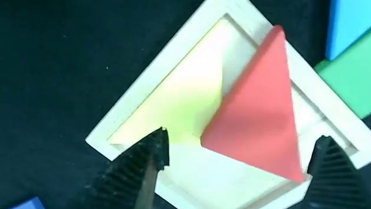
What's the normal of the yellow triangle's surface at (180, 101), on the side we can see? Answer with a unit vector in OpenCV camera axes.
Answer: x=-0.05, y=0.49, z=-0.87
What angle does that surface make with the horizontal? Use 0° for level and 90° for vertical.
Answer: 1 deg
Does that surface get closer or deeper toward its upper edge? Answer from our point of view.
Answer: closer
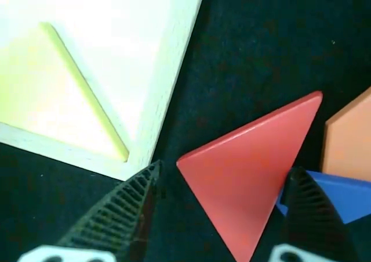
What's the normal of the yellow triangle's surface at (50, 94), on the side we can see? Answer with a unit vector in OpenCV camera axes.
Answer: x=-0.04, y=0.28, z=-0.96
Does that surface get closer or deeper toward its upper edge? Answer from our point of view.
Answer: closer
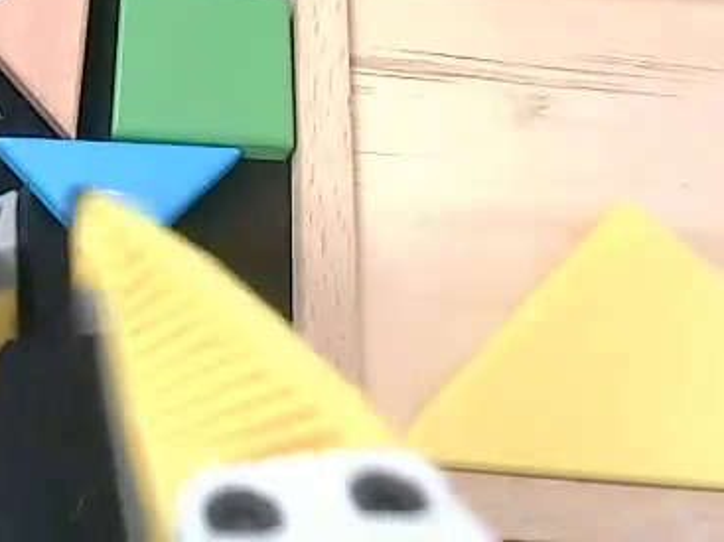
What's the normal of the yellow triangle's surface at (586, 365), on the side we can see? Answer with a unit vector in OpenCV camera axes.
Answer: x=0.29, y=-0.21, z=-0.93
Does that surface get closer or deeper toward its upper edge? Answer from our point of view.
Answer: deeper
